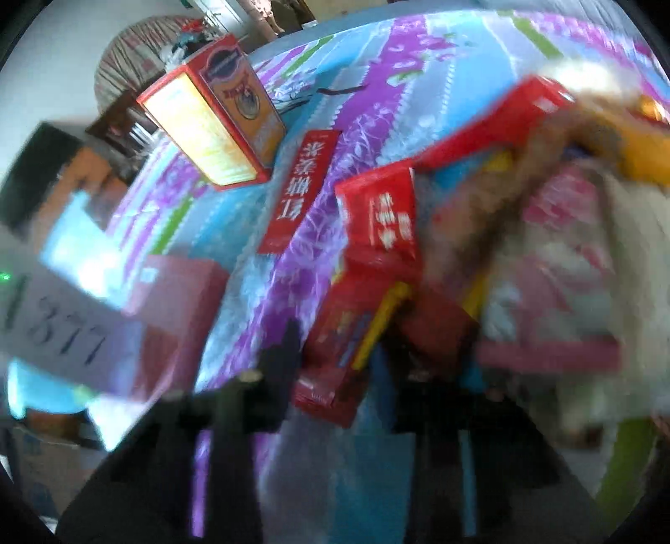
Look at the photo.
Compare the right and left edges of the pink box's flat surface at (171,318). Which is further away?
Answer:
left
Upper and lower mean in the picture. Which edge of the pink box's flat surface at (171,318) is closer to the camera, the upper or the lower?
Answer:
lower
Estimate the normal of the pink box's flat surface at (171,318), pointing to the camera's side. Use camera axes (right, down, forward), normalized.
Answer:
x=-0.27, y=-0.48, z=-0.84
